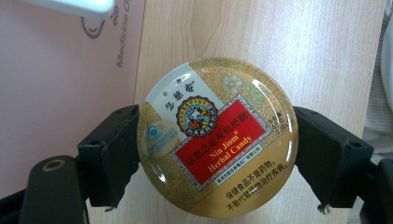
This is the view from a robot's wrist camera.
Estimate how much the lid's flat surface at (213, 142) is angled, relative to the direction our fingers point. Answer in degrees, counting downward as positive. -13
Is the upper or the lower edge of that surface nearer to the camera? Upper.
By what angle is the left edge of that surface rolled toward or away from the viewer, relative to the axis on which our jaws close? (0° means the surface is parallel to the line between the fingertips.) Away by 5 deg.
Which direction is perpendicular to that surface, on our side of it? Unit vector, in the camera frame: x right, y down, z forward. (-0.09, 0.08, -0.99)
